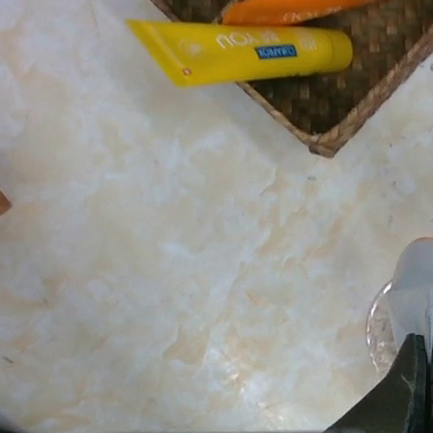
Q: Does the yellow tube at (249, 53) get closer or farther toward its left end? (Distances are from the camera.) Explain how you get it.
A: Ends: left (135, 57); right (351, 49)
Axis, right to left (right, down, forward): [-0.84, 0.28, -0.47]
Result: Closer
